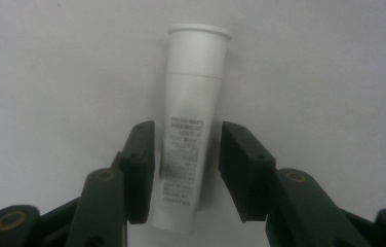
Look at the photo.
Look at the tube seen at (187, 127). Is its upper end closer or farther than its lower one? Closer.
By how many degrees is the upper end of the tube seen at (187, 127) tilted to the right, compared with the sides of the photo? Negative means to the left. 6
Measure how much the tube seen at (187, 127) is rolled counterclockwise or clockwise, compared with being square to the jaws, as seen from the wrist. 5 deg CW.
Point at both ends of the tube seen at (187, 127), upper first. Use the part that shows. (198, 23) and (175, 231)
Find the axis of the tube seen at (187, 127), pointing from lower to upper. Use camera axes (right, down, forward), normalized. x=0.11, y=-0.97, z=-0.19
